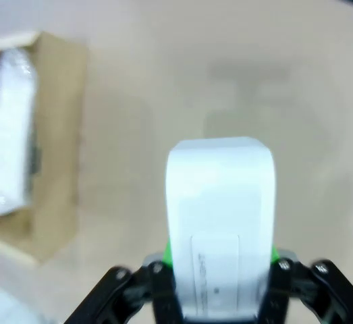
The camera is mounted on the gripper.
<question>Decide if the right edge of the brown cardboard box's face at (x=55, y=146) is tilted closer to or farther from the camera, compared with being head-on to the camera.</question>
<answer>Farther</answer>
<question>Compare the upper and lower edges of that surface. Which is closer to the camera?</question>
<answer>Upper</answer>
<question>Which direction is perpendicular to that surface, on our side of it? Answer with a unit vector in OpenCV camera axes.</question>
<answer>x=0.97, y=0.17, z=-0.18</answer>
